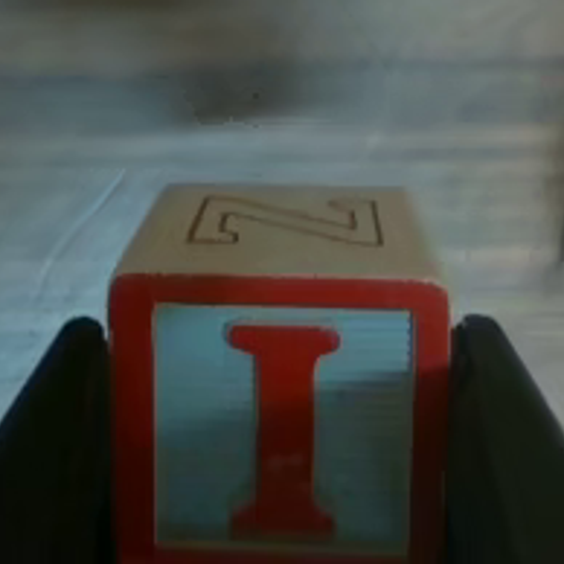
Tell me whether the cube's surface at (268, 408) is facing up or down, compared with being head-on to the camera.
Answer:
down
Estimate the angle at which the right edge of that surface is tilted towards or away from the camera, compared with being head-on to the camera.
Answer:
2° away from the camera
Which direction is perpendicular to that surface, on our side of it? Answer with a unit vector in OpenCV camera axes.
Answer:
(0.04, 0.31, -0.95)
